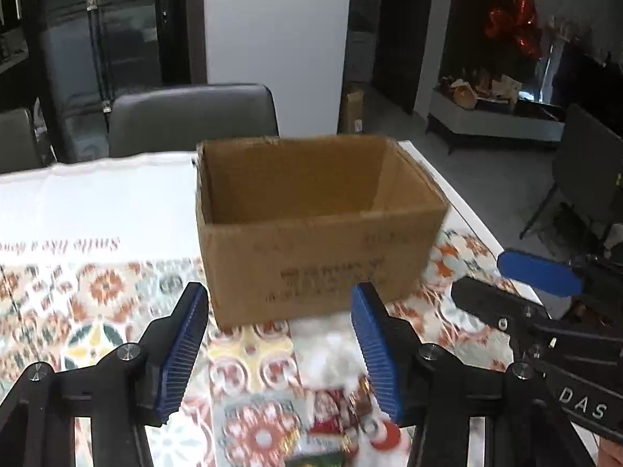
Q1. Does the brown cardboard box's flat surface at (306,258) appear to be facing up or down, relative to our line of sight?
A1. down

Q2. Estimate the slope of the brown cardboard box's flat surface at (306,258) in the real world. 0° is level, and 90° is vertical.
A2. 89°

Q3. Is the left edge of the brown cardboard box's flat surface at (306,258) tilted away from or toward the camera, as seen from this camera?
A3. toward

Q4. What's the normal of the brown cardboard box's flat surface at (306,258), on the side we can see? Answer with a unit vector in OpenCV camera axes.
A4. [0.23, 0.69, -0.68]

